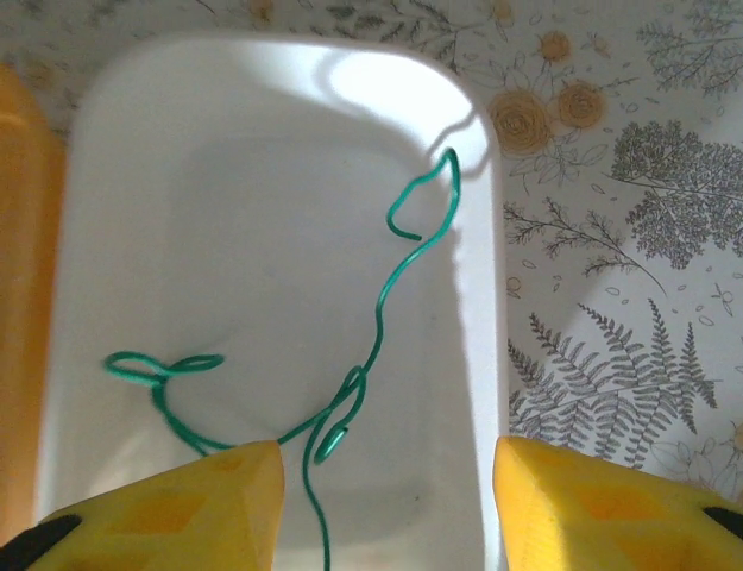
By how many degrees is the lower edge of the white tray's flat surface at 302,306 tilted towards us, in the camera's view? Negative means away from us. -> 4
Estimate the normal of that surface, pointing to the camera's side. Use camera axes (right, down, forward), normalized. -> (0.11, -0.12, -0.99)
